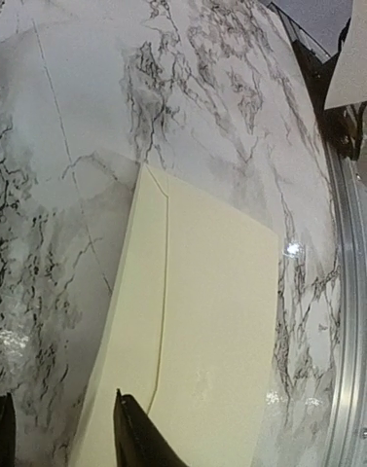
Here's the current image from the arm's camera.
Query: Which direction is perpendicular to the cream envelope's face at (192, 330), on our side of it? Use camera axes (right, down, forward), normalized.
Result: (0.59, -0.30, -0.75)
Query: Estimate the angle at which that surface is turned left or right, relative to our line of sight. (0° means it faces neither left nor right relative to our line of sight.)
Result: 39 degrees right.
